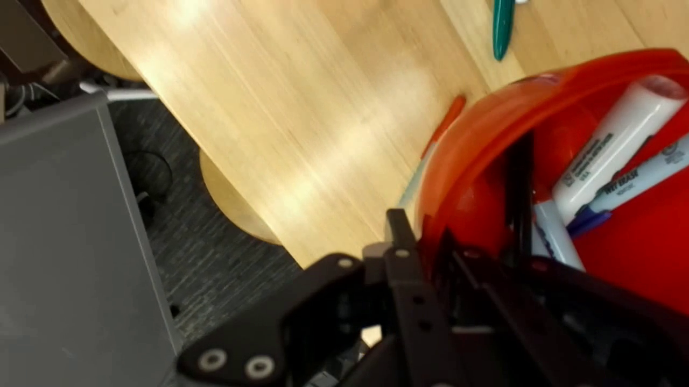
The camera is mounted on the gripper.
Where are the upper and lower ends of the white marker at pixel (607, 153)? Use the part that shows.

(669, 79) and (554, 216)

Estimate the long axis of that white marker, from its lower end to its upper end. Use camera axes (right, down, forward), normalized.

(0.18, -0.70, -0.69)

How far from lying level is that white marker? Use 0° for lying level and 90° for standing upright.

14°.

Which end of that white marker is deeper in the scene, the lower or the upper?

Lower.

